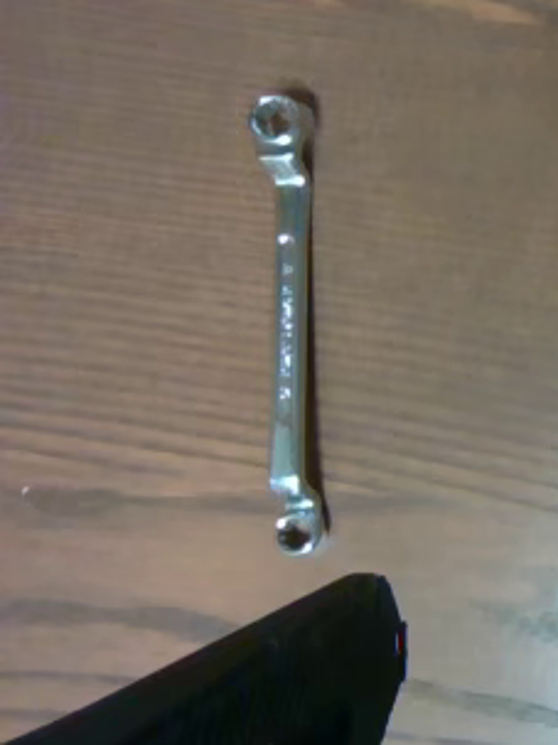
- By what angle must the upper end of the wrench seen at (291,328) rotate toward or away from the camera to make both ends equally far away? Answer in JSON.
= {"turn": "toward", "degrees": 5}
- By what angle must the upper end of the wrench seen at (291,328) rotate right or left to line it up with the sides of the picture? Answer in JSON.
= {"turn": "none", "degrees": 0}
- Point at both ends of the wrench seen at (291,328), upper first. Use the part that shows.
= (292,99) and (291,556)
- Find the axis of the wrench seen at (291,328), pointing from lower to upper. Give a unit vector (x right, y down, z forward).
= [-0.01, -1.00, 0.04]
